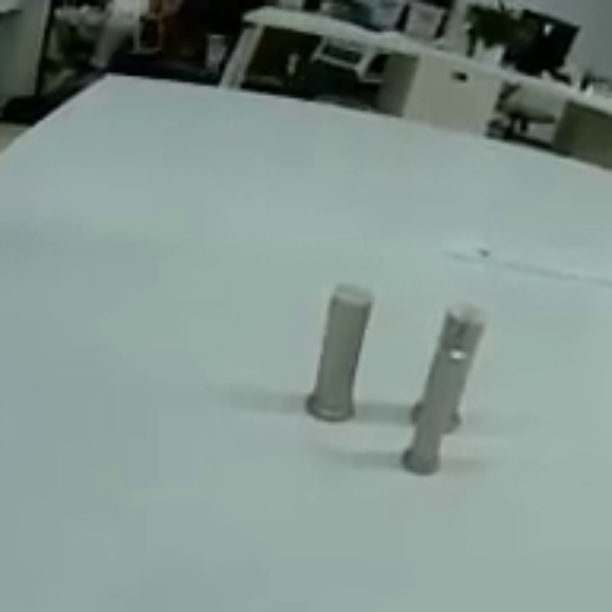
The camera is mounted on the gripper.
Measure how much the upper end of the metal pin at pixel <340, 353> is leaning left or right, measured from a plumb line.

0 deg.

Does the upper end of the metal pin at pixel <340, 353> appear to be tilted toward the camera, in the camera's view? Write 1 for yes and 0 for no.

1

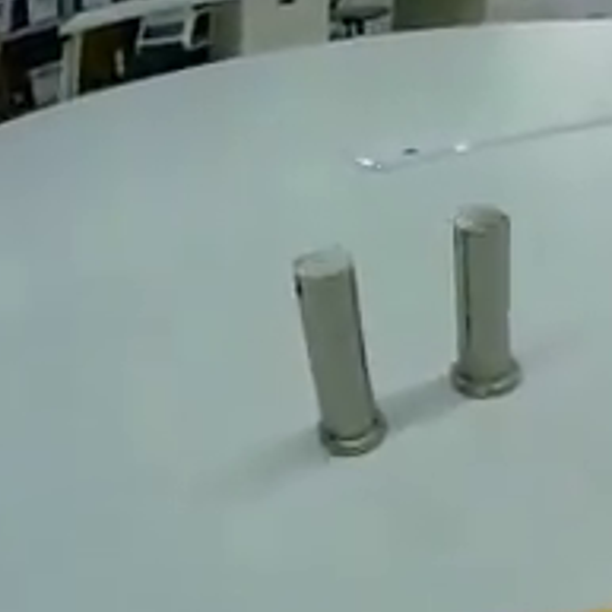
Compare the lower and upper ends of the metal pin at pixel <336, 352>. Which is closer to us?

The upper end.

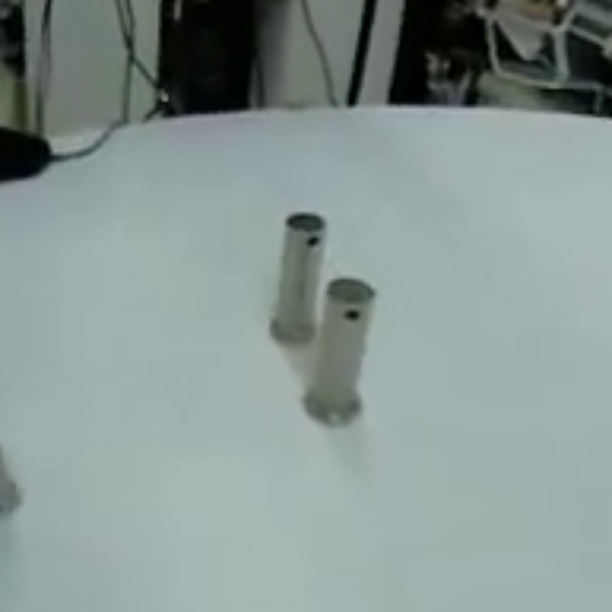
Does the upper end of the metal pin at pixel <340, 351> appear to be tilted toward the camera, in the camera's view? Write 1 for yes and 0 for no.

1

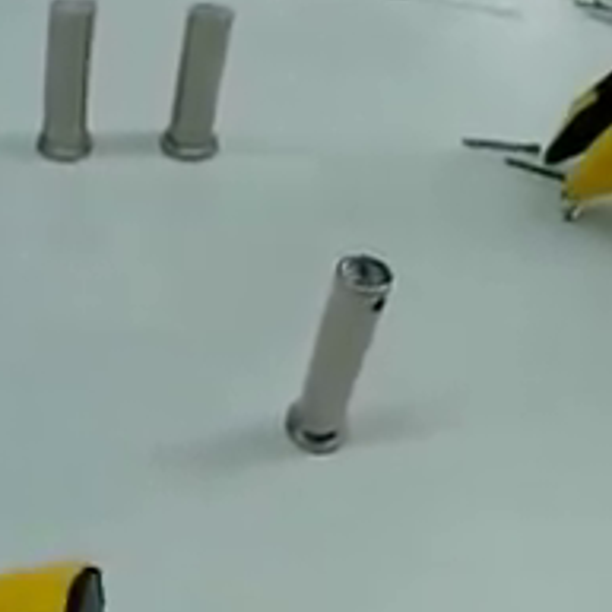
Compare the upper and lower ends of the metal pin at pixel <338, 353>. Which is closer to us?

The upper end.

